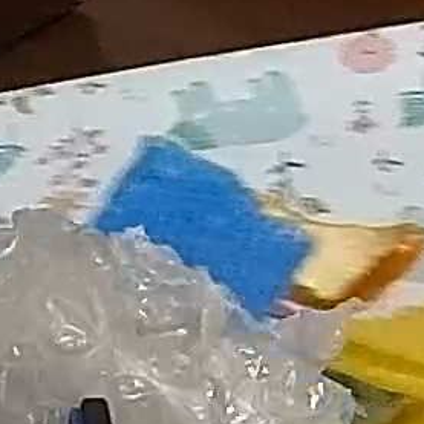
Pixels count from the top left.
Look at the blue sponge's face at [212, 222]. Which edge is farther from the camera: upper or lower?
upper

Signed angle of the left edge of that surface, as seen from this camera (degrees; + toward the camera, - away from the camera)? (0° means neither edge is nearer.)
0

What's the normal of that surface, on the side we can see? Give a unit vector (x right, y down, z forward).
x=0.01, y=-0.34, z=-0.94

